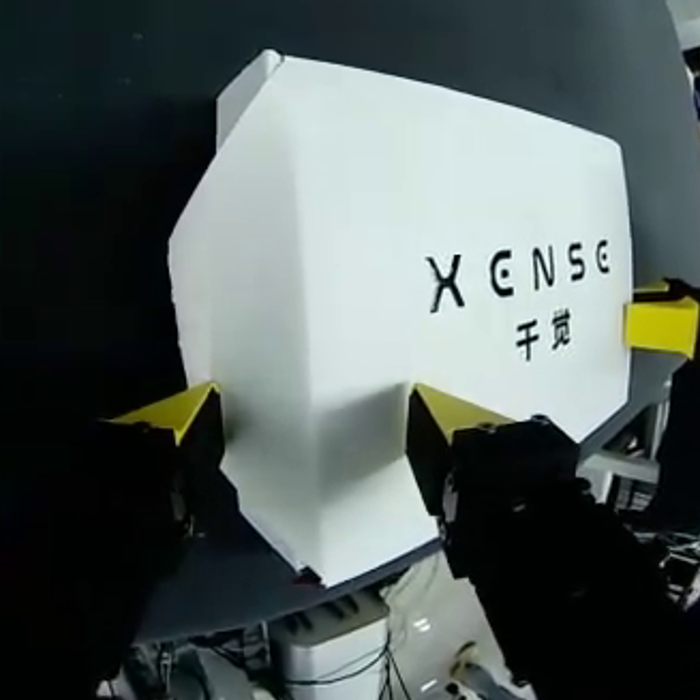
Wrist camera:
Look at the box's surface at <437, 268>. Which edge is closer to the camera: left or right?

Left

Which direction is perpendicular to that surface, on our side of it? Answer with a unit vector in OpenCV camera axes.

[0.58, 0.11, -0.80]

